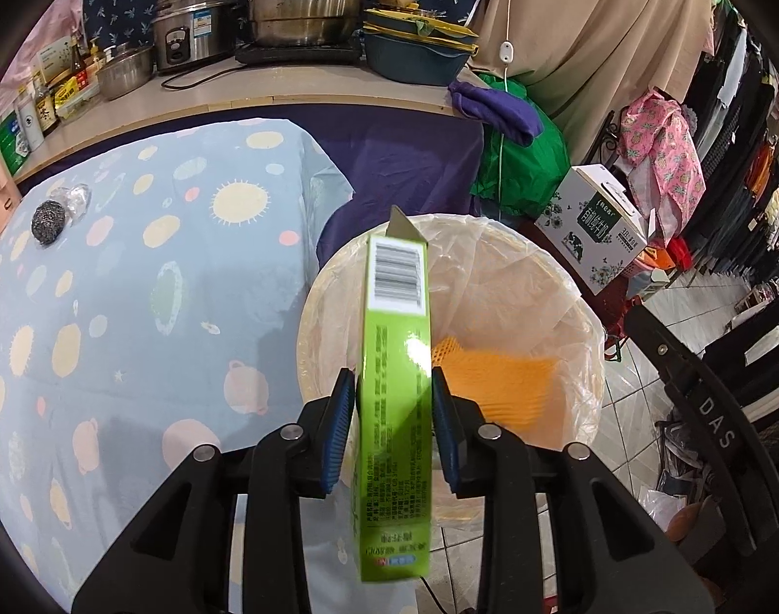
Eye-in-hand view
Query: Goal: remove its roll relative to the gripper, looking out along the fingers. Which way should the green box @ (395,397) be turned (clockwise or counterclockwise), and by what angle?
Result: Turn it 1 degree counterclockwise
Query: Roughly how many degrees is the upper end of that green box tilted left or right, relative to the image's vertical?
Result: 1 degree right
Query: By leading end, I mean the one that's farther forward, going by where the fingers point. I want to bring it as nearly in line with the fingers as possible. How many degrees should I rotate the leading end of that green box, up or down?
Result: Turn it 50 degrees down
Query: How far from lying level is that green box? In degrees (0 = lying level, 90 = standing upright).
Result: 8 degrees
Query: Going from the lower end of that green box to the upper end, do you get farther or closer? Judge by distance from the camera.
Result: Farther
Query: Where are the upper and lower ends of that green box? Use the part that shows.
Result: (397,208) and (391,582)
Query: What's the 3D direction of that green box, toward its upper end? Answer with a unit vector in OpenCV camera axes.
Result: [0.02, -0.92, 0.39]
